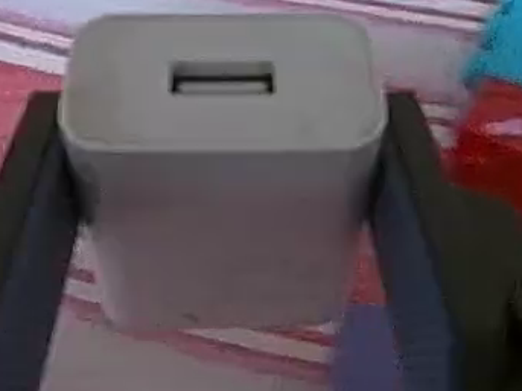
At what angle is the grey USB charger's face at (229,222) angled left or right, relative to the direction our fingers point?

0°

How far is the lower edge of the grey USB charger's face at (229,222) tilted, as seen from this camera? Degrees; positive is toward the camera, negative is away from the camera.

-55

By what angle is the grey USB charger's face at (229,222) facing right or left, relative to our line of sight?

1° right

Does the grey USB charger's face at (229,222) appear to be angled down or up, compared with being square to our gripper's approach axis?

down

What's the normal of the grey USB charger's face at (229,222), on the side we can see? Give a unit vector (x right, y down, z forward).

(0.04, 0.80, -0.59)

